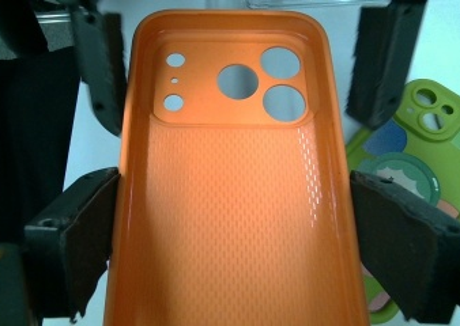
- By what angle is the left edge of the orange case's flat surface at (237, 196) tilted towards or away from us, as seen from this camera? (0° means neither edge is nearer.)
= 6° towards.
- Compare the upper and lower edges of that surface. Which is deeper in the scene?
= Upper.
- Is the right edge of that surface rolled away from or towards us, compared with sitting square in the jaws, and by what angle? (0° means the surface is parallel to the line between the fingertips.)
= 1° towards.
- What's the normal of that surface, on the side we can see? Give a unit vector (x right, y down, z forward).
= x=0.08, y=-0.35, z=-0.93
